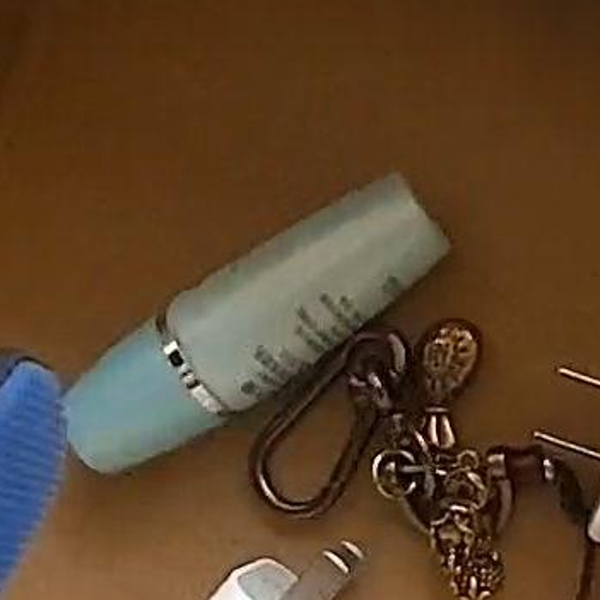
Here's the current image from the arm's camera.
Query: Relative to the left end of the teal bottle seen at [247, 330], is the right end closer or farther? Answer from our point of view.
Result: Closer
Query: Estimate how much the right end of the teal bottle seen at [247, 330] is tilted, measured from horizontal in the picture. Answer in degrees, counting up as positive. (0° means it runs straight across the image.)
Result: 35
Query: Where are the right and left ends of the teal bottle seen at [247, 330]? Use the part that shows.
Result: [424, 204] and [71, 452]
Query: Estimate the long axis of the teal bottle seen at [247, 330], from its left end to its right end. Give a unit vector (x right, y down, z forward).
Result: (0.80, -0.57, -0.20)
